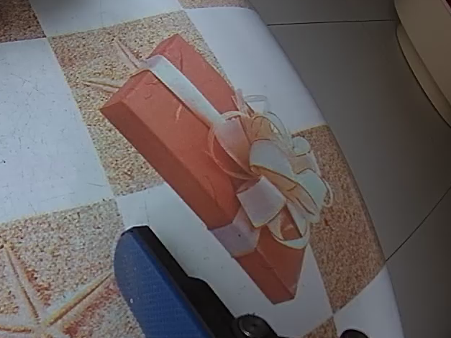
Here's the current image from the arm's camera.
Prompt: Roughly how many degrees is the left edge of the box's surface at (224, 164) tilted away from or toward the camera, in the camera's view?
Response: 31° toward

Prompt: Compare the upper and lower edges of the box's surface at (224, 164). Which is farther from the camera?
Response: Upper

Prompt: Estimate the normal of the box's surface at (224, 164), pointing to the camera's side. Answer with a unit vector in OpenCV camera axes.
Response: (0.46, -0.44, -0.77)

